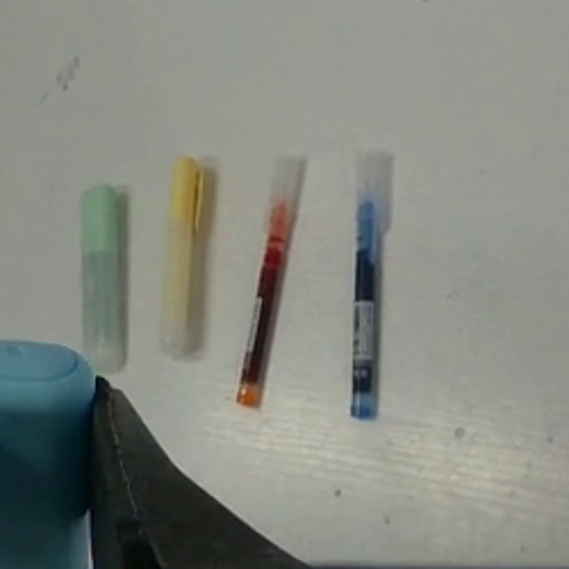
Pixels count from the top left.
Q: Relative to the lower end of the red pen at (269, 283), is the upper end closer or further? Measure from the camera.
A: Further.
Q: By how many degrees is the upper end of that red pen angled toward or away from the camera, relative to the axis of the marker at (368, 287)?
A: Toward the camera by 4°.
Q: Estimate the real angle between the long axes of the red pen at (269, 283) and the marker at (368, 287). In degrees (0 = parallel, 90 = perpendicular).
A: 7°.
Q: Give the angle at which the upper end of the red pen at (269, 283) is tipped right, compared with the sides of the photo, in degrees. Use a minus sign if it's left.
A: 10
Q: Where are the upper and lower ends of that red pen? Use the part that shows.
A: (292, 158) and (246, 406)
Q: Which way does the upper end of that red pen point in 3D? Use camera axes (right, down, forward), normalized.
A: [0.16, -0.95, 0.28]
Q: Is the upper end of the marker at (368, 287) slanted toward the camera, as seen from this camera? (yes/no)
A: No.
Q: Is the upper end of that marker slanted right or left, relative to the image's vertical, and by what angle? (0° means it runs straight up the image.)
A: Right by 3°.
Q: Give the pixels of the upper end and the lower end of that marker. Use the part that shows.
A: (374, 153) and (361, 419)
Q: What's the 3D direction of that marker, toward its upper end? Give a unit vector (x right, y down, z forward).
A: [0.07, -0.94, 0.34]
